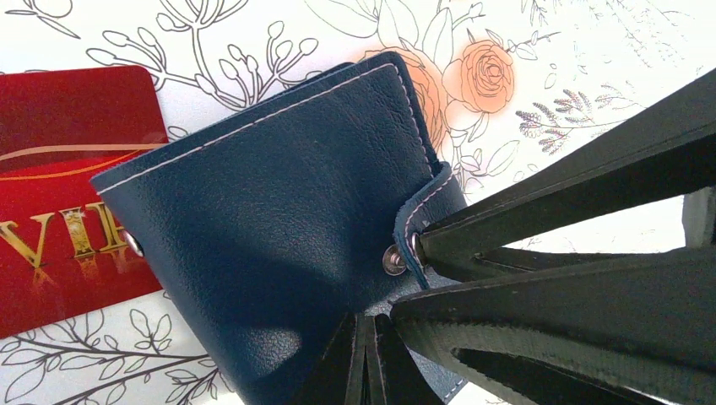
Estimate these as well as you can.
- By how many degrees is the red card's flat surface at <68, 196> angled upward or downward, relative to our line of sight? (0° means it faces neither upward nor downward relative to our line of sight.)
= Downward by 3 degrees
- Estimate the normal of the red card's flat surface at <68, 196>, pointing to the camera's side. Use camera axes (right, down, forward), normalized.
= [0.43, 0.06, -0.90]
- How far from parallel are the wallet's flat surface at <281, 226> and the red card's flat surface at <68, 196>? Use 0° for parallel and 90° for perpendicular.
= 2 degrees
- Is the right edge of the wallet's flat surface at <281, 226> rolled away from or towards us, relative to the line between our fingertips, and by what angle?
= Away from us by 26 degrees
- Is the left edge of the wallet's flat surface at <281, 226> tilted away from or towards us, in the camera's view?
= Towards us
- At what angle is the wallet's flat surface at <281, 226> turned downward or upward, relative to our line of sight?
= Downward by 9 degrees
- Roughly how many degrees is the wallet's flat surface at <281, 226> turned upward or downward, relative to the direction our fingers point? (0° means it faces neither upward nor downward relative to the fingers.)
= Upward by 19 degrees
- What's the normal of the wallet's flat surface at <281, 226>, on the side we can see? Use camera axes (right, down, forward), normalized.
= [0.42, 0.10, -0.90]
